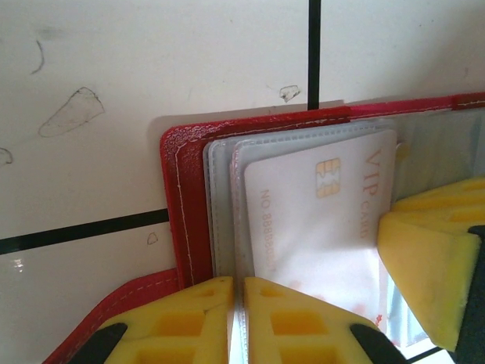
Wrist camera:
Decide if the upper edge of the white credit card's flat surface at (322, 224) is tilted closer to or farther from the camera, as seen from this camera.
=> Closer.
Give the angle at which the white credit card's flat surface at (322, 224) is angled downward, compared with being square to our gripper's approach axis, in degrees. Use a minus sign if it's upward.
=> -11
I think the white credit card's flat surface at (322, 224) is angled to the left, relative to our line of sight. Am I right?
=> Nope.
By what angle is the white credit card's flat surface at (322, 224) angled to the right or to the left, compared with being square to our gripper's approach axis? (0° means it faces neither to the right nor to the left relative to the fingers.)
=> Right by 20°.
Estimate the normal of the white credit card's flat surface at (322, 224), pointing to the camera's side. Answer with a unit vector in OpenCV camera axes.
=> (0.36, 0.26, -0.90)
